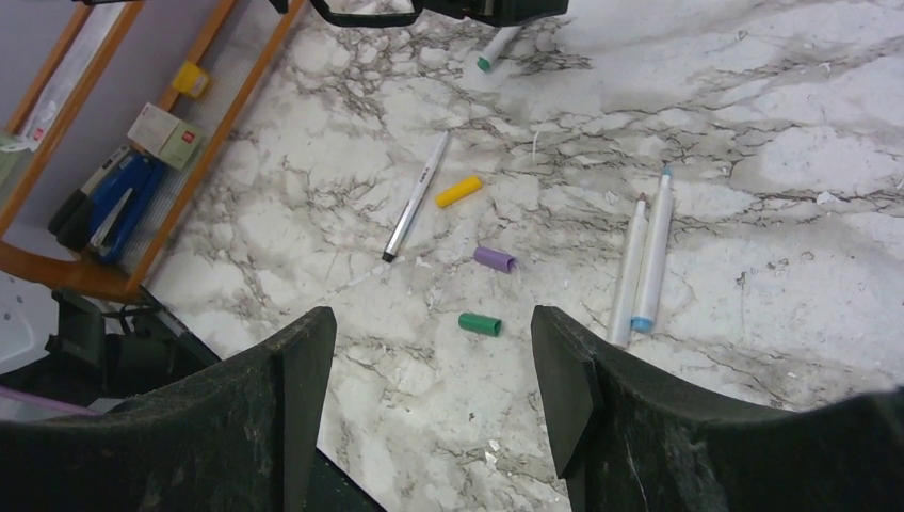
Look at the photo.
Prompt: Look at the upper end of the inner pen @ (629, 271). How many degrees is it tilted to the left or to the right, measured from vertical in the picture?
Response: 11 degrees to the right

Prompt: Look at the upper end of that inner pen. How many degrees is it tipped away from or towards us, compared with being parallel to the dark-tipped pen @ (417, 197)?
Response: 2 degrees towards us

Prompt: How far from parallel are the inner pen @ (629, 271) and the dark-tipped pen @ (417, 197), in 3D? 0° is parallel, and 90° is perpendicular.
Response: 10 degrees

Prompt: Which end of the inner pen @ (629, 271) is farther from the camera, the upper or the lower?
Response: The upper end

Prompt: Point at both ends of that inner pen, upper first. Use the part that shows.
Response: (643, 195) and (615, 345)

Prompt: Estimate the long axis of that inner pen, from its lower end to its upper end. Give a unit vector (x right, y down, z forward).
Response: x=0.24, y=-0.96, z=0.16

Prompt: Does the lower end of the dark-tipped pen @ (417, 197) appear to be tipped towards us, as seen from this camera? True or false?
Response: True

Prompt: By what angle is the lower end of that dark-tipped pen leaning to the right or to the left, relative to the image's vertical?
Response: 25 degrees to the left

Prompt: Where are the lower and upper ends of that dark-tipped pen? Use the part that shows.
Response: (386, 261) and (448, 131)

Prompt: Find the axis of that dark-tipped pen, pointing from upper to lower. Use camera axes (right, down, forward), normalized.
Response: x=-0.41, y=0.90, z=-0.14

